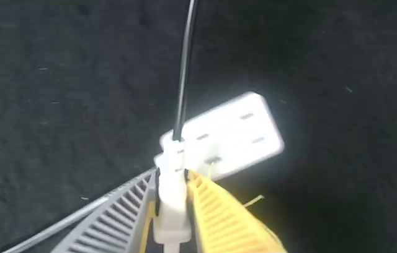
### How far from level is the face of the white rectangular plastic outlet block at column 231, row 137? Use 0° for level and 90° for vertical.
1°

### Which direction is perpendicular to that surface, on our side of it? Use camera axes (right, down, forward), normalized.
x=-0.01, y=-0.03, z=-1.00

